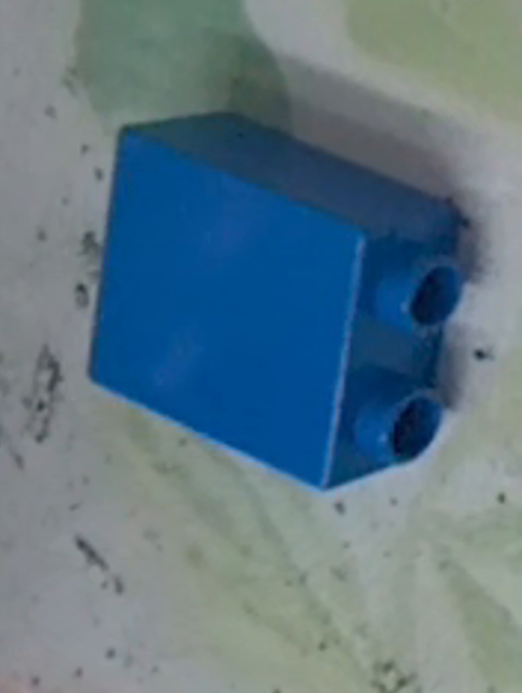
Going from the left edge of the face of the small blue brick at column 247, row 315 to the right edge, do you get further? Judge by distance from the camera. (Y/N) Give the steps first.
Normal (right, down, forward): (-0.75, 0.18, -0.64)
Result: N

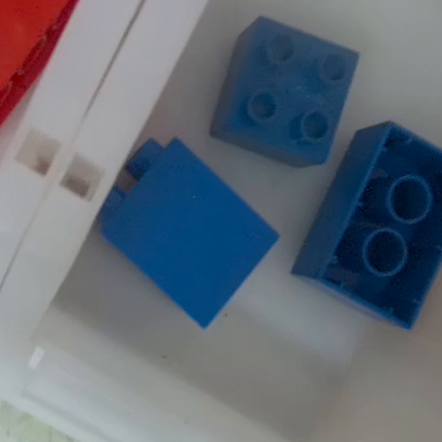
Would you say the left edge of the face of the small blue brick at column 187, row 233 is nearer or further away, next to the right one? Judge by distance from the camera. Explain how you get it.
Normal (right, down, forward): (0.26, 0.08, -0.96)
Result: nearer

